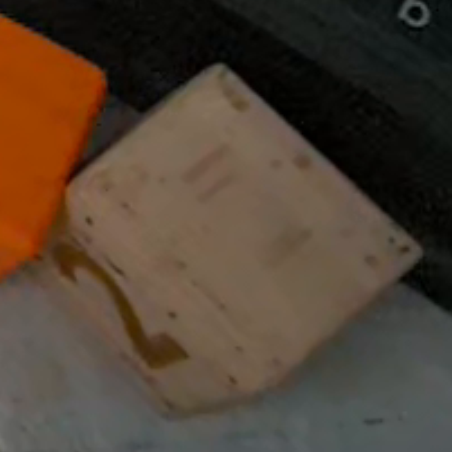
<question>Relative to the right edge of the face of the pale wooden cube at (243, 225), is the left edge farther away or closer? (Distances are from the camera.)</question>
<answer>Closer.</answer>
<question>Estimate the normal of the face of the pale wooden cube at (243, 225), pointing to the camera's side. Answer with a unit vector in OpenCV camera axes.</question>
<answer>(0.40, -0.23, -0.89)</answer>
